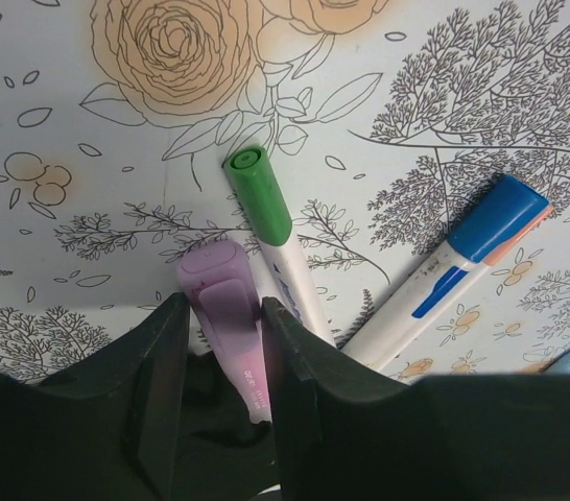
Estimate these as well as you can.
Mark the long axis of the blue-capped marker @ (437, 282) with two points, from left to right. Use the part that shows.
(355, 363) and (532, 189)
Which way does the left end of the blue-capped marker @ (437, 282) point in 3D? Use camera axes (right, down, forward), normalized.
x=-0.49, y=0.73, z=0.48
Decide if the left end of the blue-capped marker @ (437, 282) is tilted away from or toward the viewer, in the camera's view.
away from the viewer
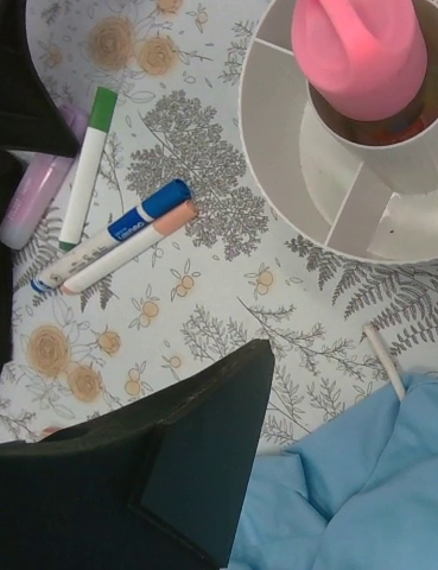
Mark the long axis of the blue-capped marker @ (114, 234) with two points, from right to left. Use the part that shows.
(186, 185) and (34, 288)
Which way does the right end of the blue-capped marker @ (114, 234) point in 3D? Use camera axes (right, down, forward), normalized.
x=0.74, y=-0.47, z=-0.47
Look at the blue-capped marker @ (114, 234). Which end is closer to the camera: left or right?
the right end
